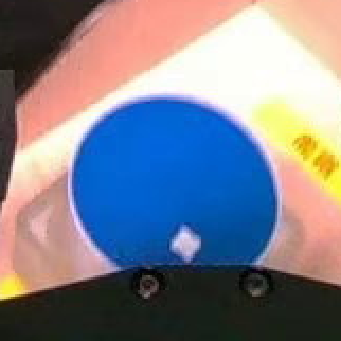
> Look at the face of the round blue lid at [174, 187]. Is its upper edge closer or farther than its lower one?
farther
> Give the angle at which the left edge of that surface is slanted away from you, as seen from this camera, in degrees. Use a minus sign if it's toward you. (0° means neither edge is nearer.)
-5
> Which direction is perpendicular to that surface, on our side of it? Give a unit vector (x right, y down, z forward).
x=0.07, y=-0.44, z=-0.90
